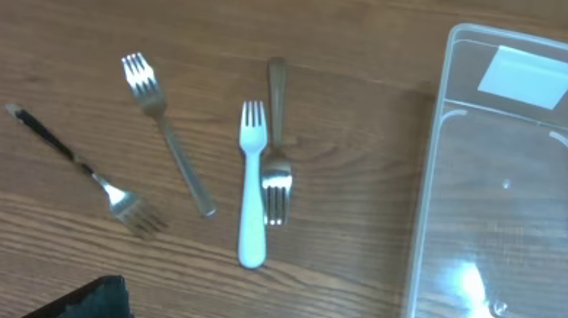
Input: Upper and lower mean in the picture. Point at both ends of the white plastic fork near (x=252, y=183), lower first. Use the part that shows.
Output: (x=252, y=267) and (x=253, y=101)
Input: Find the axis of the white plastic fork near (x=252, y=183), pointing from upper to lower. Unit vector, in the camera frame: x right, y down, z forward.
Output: [0.03, 0.86, -0.51]
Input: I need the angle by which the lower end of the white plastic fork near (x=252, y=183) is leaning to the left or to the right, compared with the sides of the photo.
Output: 0°
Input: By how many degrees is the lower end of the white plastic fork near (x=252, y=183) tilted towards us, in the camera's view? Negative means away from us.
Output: 29
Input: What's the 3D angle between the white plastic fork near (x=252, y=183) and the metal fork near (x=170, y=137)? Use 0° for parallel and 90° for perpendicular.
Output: 27°
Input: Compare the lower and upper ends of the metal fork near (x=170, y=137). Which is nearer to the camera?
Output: the lower end
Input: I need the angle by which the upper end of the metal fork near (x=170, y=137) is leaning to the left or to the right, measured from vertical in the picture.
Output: 27° to the left
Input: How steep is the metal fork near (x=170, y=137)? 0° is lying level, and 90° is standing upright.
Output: 2°
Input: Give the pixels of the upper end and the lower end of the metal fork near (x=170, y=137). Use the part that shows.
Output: (x=128, y=54) and (x=210, y=214)
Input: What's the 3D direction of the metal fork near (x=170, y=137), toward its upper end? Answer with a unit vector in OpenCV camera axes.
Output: [-0.48, -0.78, 0.41]
